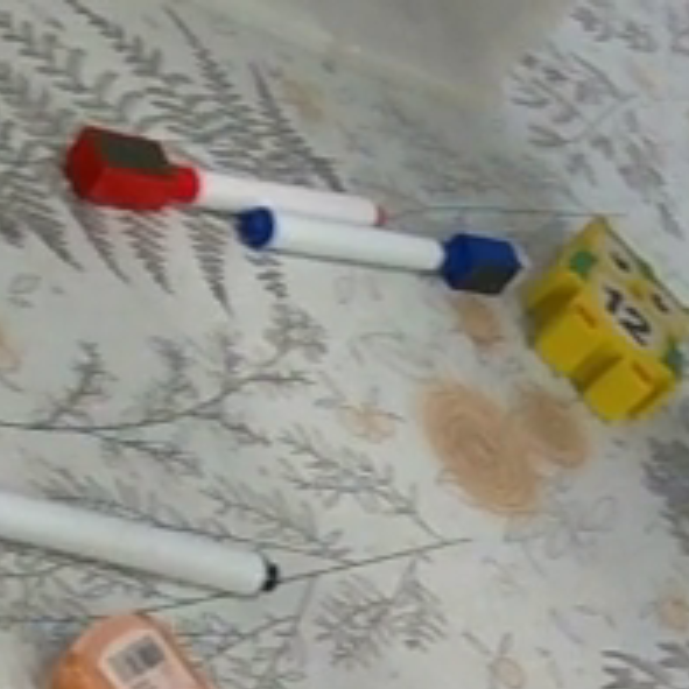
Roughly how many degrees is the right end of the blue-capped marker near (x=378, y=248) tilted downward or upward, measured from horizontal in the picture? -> downward by 9°
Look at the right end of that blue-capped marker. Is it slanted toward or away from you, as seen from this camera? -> away from me
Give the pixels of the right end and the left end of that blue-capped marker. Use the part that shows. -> (x=519, y=270) and (x=235, y=226)
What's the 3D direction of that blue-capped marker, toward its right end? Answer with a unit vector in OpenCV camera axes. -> [0.73, 0.05, 0.68]
